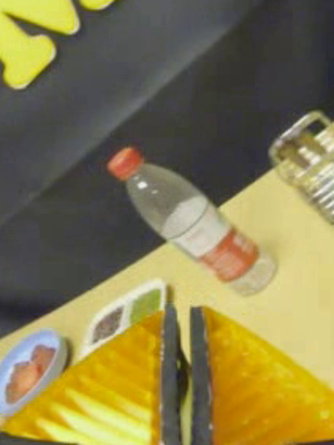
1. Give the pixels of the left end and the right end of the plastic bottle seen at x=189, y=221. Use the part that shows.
x=113, y=156 and x=267, y=283
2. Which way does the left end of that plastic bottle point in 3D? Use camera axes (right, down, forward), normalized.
[-0.69, -0.66, -0.29]
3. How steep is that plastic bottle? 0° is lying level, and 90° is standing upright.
85°.
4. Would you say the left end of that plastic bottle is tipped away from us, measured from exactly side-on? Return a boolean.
False
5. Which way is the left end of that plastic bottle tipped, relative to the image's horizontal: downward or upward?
Up.
